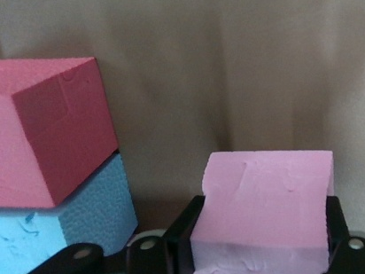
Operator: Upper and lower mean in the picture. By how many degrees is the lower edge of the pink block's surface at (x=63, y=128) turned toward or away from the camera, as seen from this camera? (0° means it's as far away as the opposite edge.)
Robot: 1° away from the camera
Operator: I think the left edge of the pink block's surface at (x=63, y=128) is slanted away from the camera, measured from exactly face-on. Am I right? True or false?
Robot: false
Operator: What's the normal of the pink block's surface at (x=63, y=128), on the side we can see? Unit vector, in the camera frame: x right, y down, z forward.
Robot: (0.92, 0.01, -0.38)
